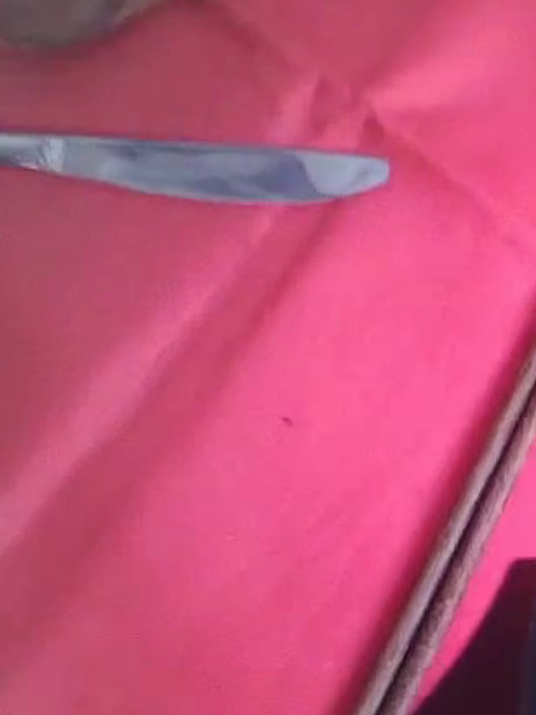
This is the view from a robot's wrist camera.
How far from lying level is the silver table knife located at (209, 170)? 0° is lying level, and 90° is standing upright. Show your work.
Ends: right (388, 186); left (0, 152)
Axis, left to right (right, down, forward): x=0.89, y=0.10, z=-0.45
Up: x=-0.42, y=-0.17, z=-0.89
Result: 1°
